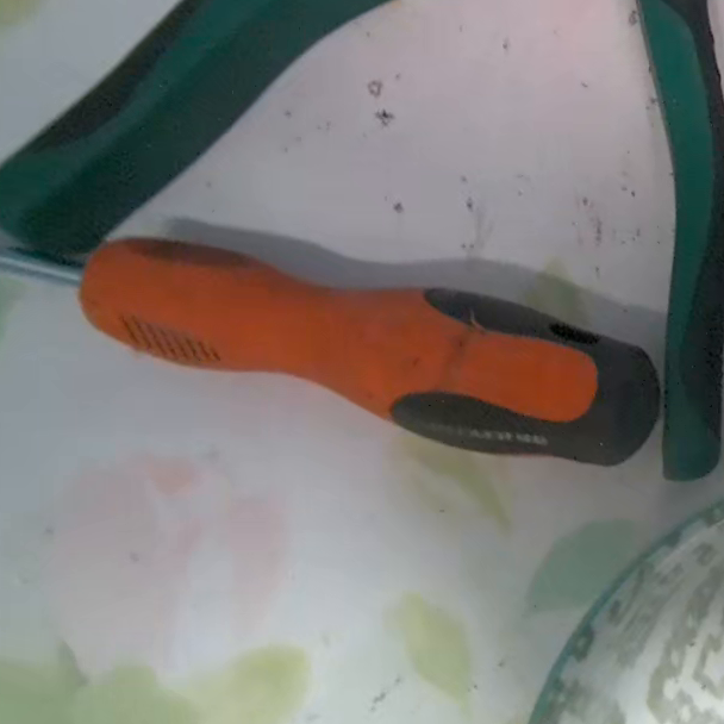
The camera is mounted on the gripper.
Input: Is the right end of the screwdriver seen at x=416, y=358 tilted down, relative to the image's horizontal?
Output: yes
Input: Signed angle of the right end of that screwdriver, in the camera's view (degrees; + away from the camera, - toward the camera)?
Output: -24
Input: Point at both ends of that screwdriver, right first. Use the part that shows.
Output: x=656, y=417 and x=82, y=276
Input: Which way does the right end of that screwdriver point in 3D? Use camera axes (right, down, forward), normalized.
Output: [0.88, 0.24, -0.42]
